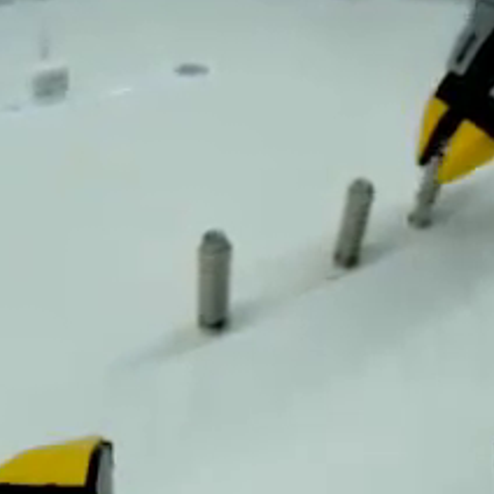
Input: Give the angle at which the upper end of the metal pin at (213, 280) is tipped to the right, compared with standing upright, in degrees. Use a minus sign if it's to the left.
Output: 0
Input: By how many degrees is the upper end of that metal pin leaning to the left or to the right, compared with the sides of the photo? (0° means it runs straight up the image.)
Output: right by 2°
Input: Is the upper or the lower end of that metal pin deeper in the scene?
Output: lower
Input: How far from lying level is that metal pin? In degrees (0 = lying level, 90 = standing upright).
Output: 89°
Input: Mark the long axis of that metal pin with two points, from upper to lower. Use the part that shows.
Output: (215, 231) and (212, 329)
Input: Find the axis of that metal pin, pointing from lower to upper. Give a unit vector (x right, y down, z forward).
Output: (0.07, -0.78, -0.62)
